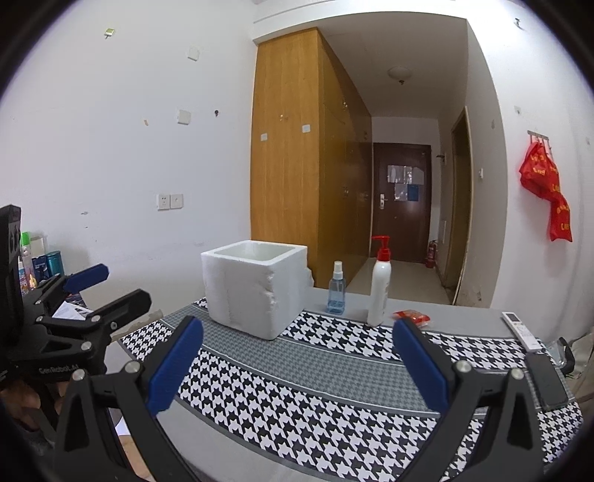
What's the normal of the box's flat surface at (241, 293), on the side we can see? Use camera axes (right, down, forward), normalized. (-0.40, 0.17, -0.90)
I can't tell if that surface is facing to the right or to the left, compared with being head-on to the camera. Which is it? Left
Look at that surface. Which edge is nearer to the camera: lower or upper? Upper
